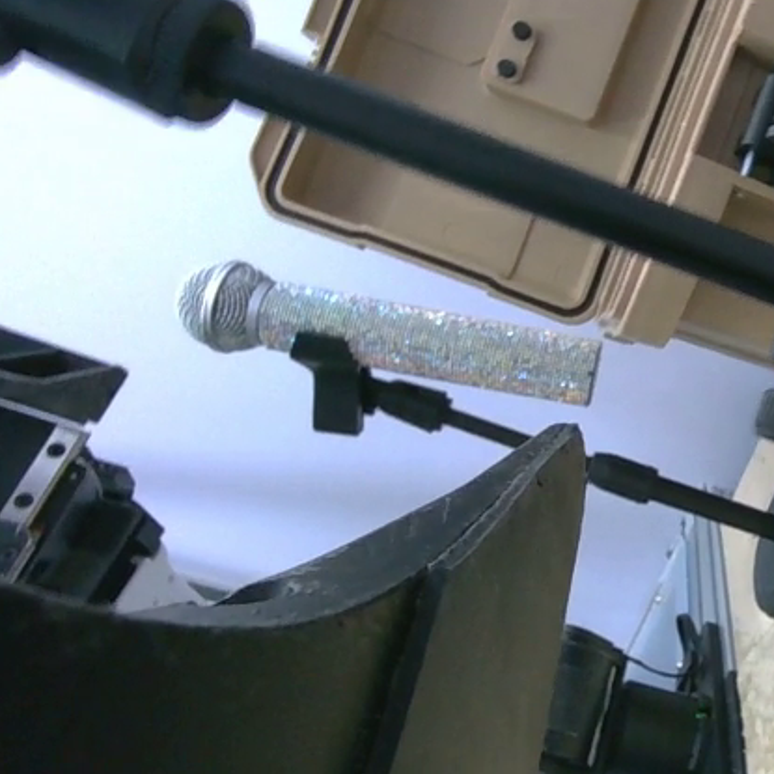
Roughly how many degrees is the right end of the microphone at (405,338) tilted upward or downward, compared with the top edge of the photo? down by 12 deg
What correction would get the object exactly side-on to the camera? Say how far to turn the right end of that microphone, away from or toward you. turn it away from me by 16 deg
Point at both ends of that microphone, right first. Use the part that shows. (595,377) and (180,292)
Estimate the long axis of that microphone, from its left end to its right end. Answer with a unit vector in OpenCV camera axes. [0.94, 0.21, -0.27]
